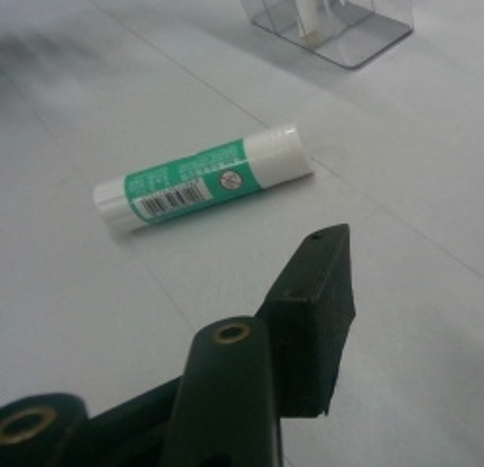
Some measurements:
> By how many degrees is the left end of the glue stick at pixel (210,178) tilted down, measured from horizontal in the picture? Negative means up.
19
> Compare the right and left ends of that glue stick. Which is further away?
Left.
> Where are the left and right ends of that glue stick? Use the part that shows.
(101,215) and (302,146)
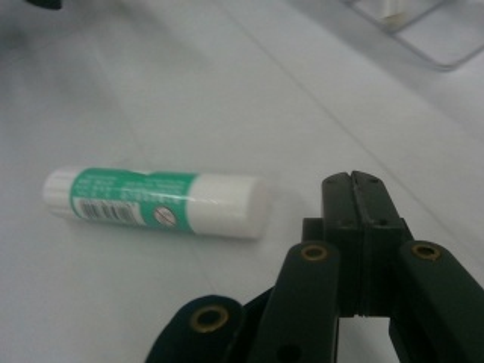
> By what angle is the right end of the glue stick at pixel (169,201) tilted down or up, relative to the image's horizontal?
Down by 5°.
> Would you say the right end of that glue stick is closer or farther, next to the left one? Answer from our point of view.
Closer.
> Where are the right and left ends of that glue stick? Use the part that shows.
(268,210) and (43,189)
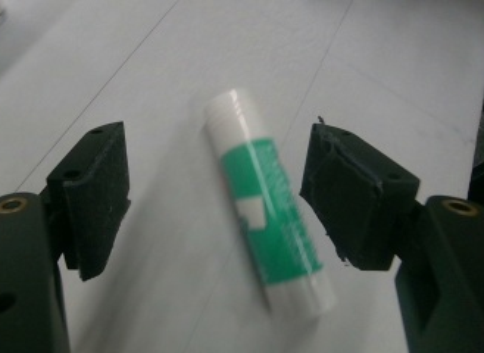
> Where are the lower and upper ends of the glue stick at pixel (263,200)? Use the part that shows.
(307,319) and (223,93)
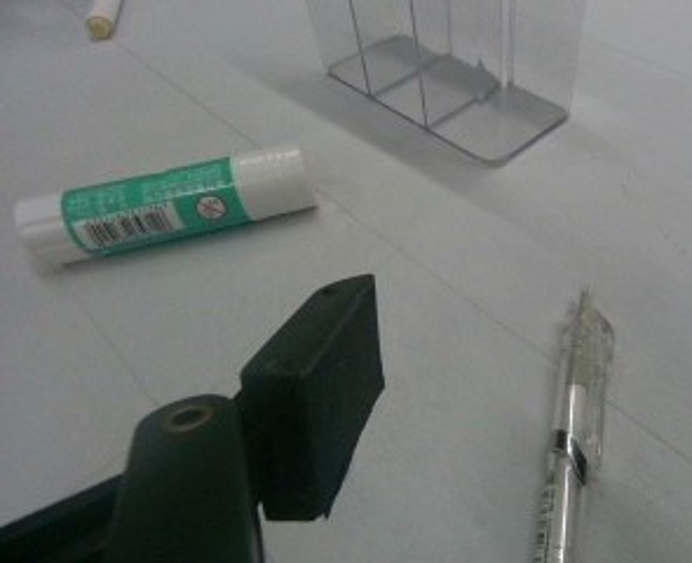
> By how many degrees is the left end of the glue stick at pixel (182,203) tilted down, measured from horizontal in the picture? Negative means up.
12
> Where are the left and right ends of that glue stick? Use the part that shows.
(22,237) and (308,176)
